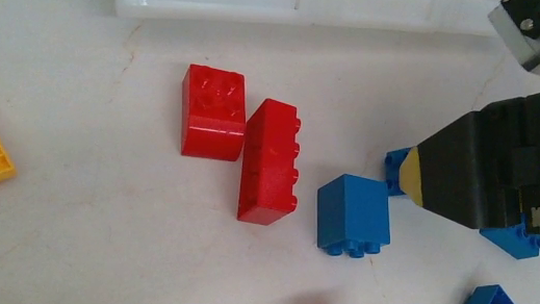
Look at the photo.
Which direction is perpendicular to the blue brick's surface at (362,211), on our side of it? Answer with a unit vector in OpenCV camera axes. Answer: x=0.40, y=-0.36, z=-0.84
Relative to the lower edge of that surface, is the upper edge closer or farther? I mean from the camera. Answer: Farther
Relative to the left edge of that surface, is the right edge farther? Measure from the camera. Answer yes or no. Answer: Yes
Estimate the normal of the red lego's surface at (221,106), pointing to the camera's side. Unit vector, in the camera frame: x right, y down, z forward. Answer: x=0.36, y=-0.36, z=-0.86
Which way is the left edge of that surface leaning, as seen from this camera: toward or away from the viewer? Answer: Toward
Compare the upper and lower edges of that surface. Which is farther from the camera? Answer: Upper
